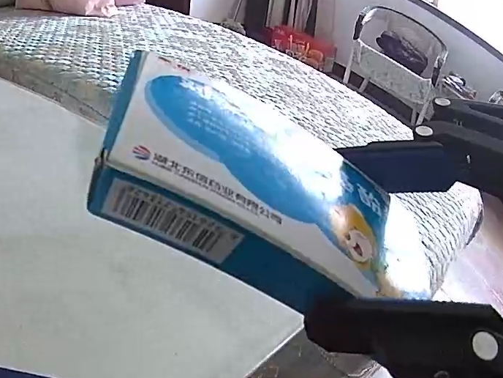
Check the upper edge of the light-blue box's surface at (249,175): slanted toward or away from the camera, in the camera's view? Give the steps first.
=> Normal (right, down, forward): (0.52, -0.61, -0.60)
Result: away
